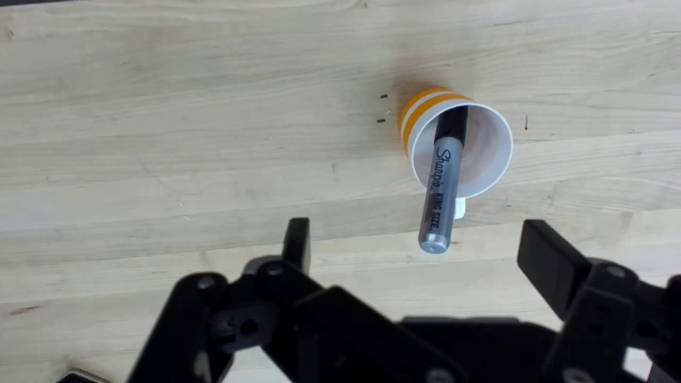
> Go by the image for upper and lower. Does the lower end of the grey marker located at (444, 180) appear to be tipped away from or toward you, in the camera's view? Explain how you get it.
Ends: lower (432, 253); upper (456, 105)
Axis, upper to lower (right, down, forward): [-0.26, 0.83, -0.50]
Result: Toward.
